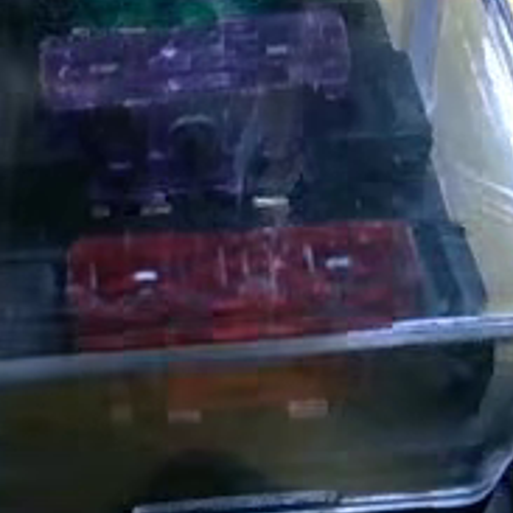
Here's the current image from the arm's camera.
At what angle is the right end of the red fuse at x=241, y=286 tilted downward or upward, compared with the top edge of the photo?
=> Up by 4 degrees.
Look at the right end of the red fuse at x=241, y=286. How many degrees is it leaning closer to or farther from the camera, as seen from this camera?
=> Farther by 5 degrees.
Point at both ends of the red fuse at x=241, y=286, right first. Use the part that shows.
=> x=422, y=274 and x=68, y=297
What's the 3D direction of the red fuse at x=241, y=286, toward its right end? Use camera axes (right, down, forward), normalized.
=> x=0.99, y=-0.06, z=0.10
